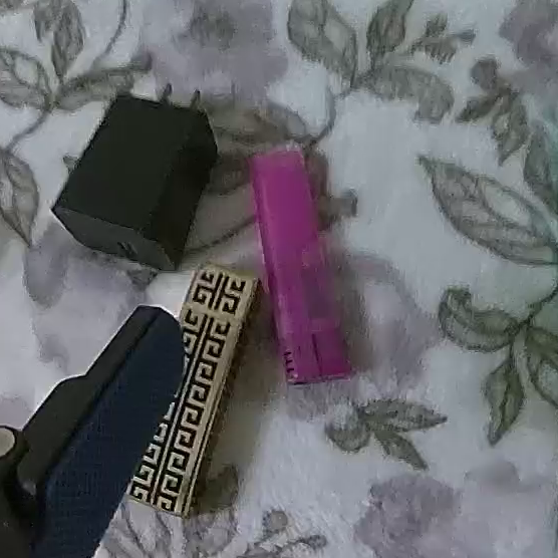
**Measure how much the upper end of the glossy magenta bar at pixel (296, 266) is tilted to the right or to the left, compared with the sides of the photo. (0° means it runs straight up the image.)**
11 degrees left.

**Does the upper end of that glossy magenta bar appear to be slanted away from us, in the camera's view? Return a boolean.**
True

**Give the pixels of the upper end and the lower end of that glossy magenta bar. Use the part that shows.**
(275, 148) and (321, 382)

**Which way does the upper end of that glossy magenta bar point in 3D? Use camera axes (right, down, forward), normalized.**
[-0.16, -0.92, 0.35]

